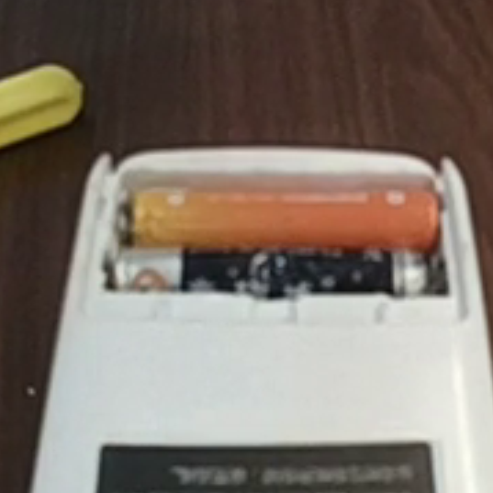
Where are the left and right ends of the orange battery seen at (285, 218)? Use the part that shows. (130, 217) and (439, 220)
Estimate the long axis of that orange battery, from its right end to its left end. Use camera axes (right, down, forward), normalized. x=-1.00, y=-0.01, z=0.06
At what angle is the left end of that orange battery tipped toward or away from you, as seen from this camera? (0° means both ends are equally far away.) 1 degree away from me
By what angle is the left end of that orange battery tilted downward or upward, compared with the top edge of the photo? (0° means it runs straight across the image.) 0 degrees
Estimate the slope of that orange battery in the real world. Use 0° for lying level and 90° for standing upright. 6 degrees
